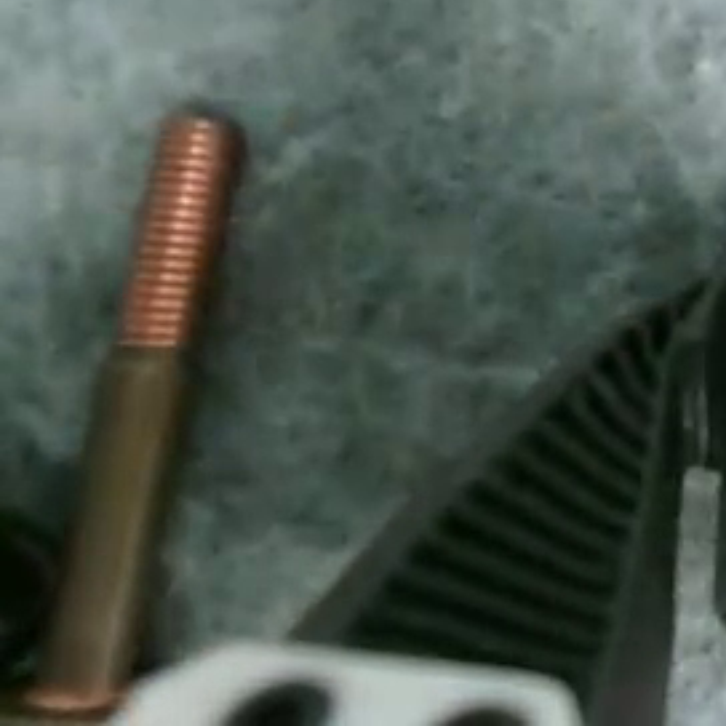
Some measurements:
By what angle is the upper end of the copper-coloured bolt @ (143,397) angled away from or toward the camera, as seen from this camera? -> 5 degrees toward
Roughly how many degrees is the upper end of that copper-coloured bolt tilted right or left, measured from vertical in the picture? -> 12 degrees right
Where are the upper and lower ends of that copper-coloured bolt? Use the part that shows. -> (208,115) and (78,714)
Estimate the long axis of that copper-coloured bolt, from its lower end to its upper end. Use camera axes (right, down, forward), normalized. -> [0.14, -0.99, -0.05]
